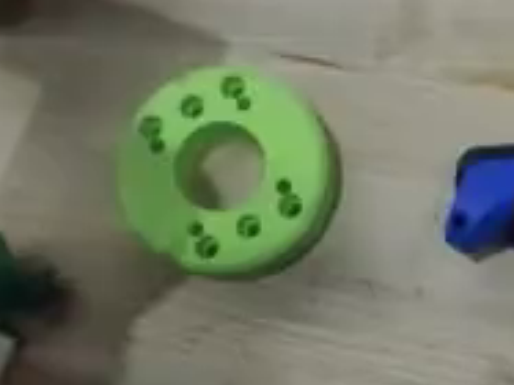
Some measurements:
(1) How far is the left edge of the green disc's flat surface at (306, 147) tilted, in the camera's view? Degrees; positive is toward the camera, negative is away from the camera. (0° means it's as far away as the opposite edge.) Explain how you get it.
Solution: Normal (right, down, forward): (-0.30, -0.29, -0.91)
Result: -16
